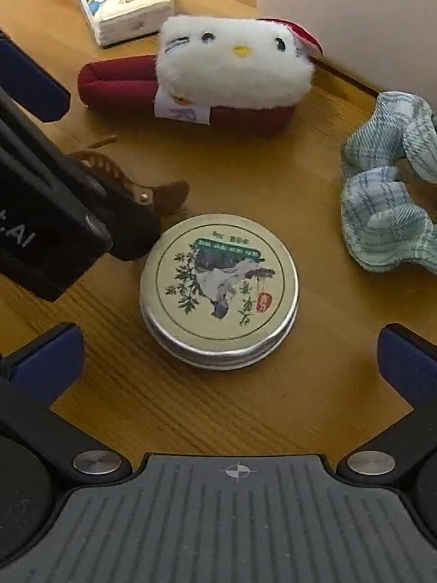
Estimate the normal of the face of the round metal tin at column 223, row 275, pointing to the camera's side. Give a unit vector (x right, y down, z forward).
x=-0.21, y=-0.56, z=-0.80
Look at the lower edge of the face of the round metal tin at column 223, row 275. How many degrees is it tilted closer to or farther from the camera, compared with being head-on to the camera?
Closer by 36°.
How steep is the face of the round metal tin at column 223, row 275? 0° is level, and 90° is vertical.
16°.
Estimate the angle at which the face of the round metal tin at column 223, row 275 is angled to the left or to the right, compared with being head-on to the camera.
Left by 15°.
